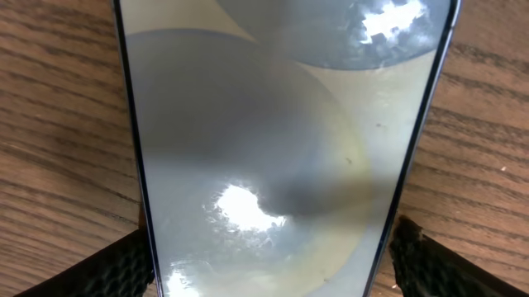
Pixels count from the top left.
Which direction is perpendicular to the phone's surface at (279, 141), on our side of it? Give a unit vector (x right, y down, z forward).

x=0.01, y=0.39, z=-0.92

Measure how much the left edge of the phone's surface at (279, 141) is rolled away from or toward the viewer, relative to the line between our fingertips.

Toward by 1°.

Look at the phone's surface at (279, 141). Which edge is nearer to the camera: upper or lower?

Upper.

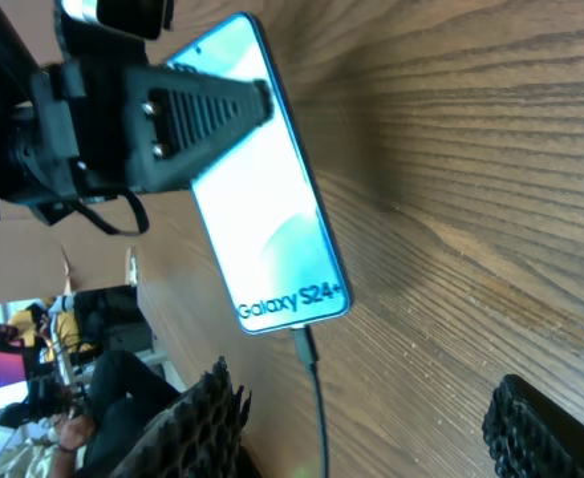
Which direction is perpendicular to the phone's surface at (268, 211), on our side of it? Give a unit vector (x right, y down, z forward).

x=-0.54, y=0.23, z=-0.81

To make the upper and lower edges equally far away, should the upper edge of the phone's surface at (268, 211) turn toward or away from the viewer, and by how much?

Turn it away from the viewer by 13°.

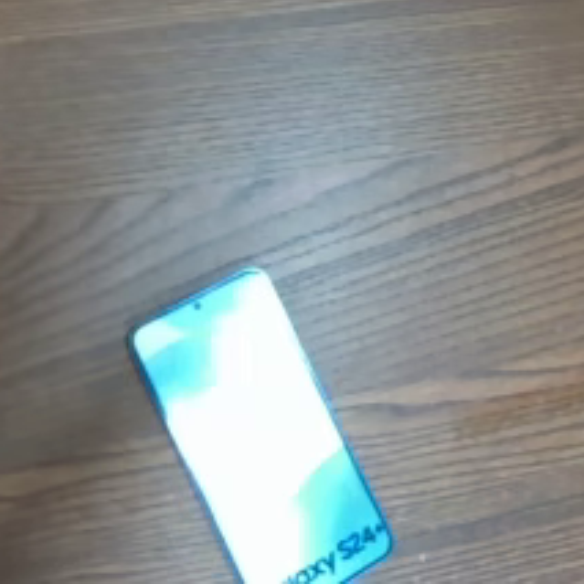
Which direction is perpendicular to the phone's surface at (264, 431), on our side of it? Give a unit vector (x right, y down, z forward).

x=0.14, y=-0.01, z=-0.99

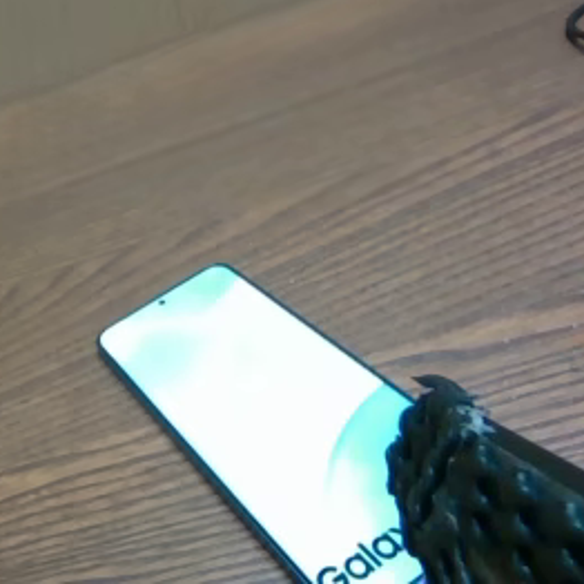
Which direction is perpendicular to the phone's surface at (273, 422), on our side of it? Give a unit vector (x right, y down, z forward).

x=-0.12, y=-0.72, z=-0.68

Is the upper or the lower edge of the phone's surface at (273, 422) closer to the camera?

Lower.

